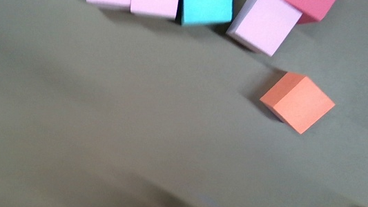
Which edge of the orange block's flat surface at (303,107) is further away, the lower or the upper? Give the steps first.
Normal (right, down, forward): x=0.06, y=0.21, z=-0.98
Result: Lower.
